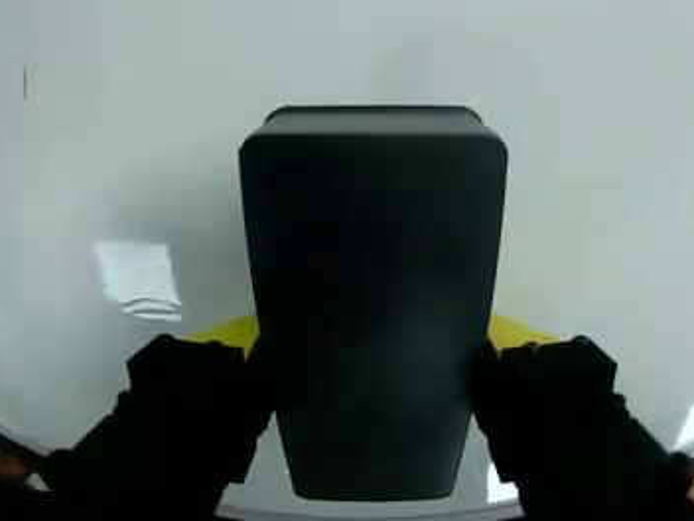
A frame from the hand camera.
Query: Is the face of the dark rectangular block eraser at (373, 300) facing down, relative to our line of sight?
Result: yes
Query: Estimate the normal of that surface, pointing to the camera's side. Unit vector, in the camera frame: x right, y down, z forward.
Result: [-0.05, 0.42, -0.90]
